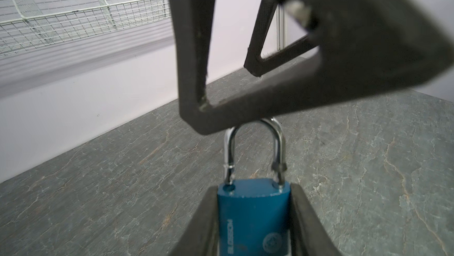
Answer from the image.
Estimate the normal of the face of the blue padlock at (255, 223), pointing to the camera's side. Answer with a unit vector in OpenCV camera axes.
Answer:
(-0.11, 0.19, -0.97)
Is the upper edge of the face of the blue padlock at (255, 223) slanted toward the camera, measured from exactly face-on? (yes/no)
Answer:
Yes.
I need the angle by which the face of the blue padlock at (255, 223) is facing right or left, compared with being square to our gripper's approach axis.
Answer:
1 degree right.
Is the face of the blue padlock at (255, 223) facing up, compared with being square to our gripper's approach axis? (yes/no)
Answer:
Yes.
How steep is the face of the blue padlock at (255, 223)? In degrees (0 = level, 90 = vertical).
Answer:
58 degrees.
